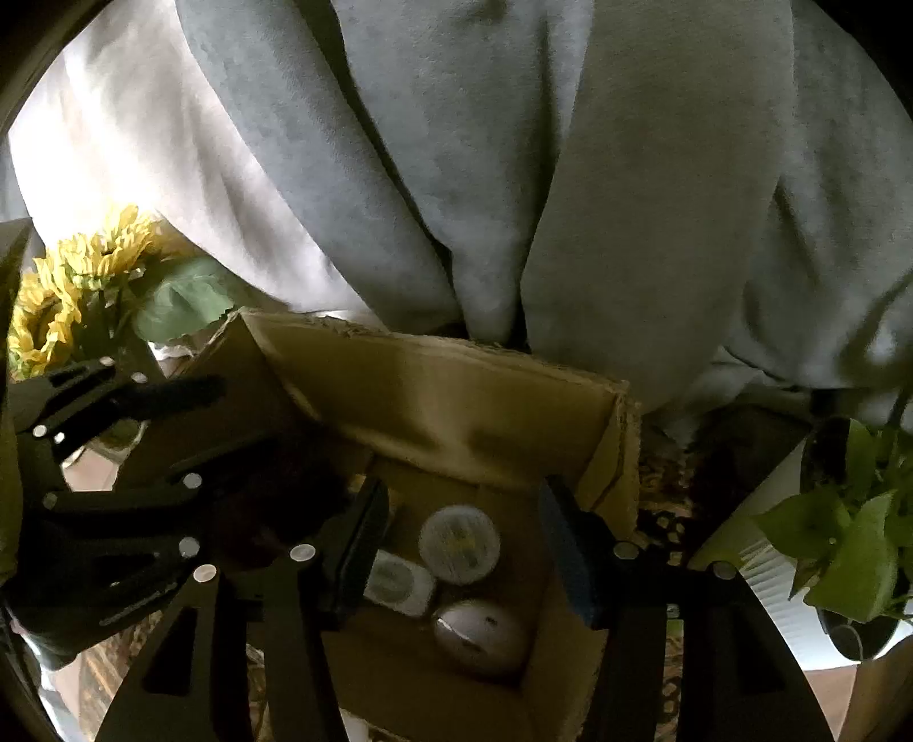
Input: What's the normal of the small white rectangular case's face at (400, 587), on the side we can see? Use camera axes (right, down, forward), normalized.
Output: [-0.01, -0.66, -0.75]
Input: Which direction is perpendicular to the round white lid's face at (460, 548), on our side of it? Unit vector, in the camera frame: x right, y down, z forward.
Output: [-0.13, -0.50, -0.85]
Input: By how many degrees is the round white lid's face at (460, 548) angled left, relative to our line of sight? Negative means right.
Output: 7
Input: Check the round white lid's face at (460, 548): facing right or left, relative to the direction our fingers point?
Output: Left
